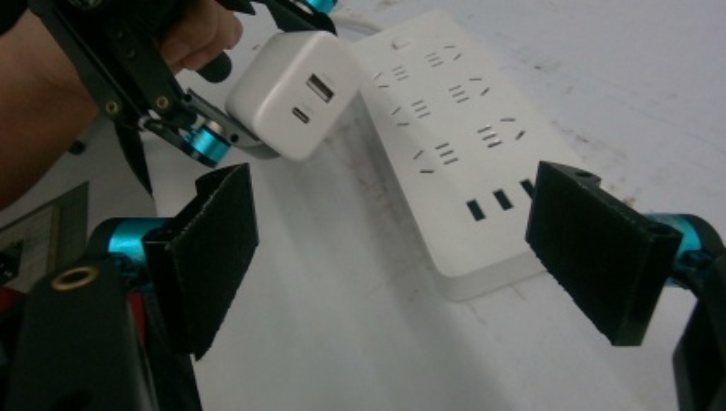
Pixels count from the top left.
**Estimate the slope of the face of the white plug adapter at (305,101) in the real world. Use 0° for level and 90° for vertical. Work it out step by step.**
Normal (right, down, forward): (0.45, 0.31, -0.84)
Up: (-0.27, -0.56, -0.78)
Result: 69°.

